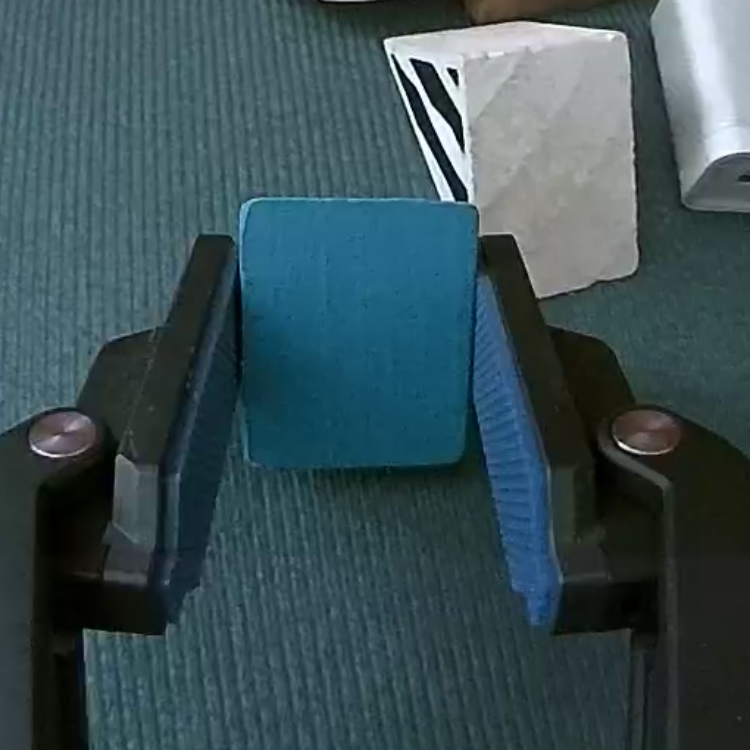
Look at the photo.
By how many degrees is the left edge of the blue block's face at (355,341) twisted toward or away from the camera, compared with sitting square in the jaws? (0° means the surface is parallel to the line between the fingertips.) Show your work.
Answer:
Normal (right, down, forward): x=0.08, y=0.42, z=-0.90
Line between the fingertips: x=1.00, y=0.00, z=0.03
Result: 3 degrees toward
